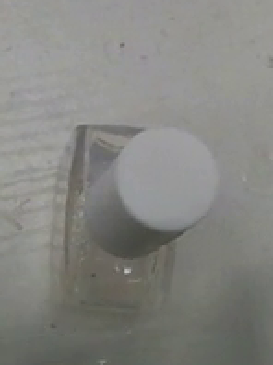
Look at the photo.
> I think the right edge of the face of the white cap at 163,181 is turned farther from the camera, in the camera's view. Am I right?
Yep
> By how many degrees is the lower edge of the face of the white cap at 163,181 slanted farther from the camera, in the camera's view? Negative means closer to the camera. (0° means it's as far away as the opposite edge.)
-7
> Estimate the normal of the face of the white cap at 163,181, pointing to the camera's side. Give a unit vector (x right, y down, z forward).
(0.15, -0.13, -0.98)
